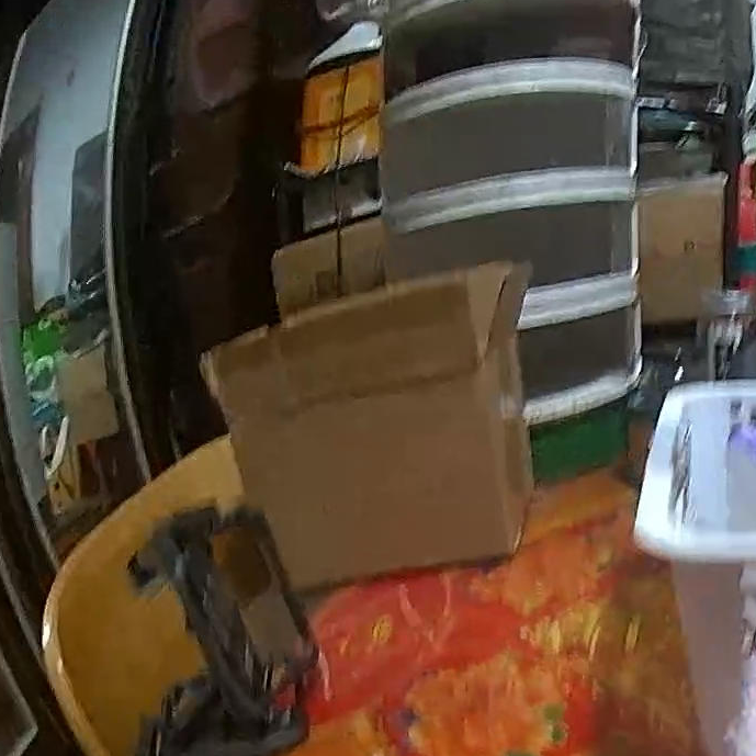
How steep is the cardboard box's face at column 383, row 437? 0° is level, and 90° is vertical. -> 87 degrees
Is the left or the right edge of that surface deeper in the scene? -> left
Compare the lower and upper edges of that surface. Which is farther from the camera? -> lower
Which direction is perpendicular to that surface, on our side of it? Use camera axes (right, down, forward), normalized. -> [-0.30, 0.28, -0.91]
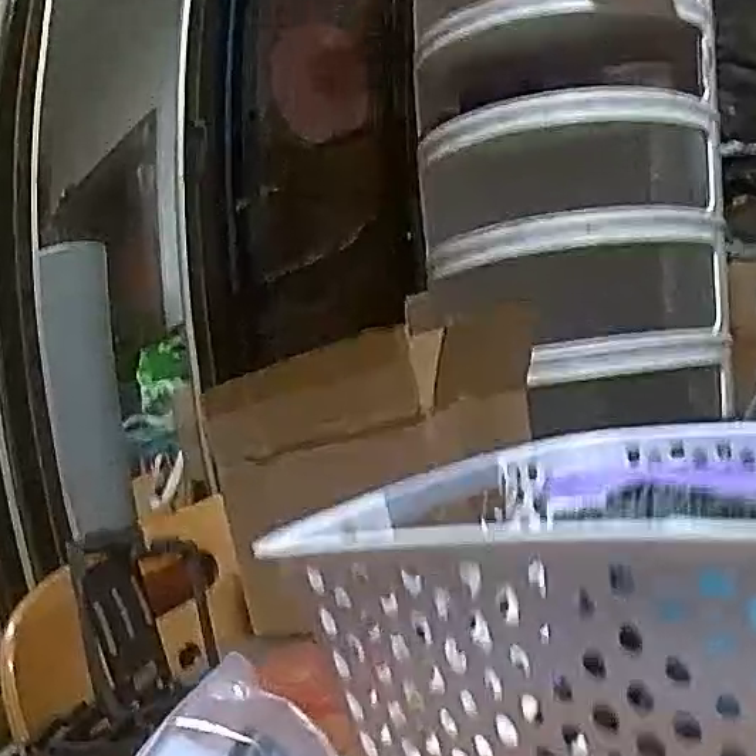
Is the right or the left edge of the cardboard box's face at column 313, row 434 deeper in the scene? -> left
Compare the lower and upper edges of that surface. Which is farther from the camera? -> lower
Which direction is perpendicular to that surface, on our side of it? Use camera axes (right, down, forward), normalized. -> [-0.62, 0.17, -0.77]
